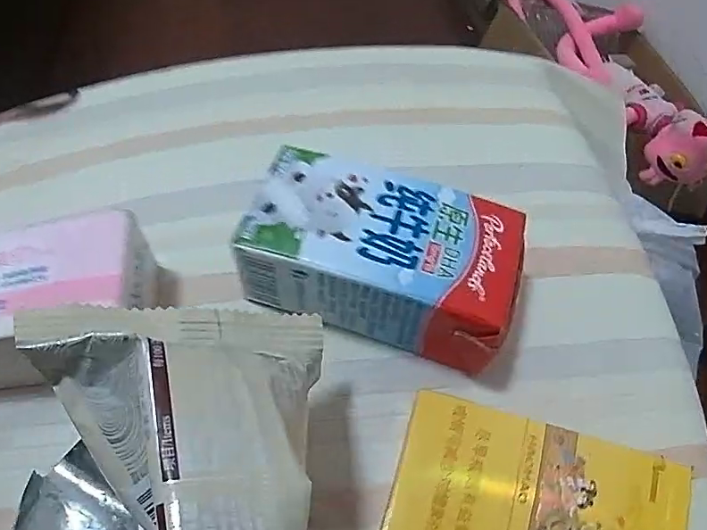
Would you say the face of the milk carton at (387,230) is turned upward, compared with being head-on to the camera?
Yes
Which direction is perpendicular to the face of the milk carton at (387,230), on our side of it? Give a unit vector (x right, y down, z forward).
(0.04, -0.55, -0.84)
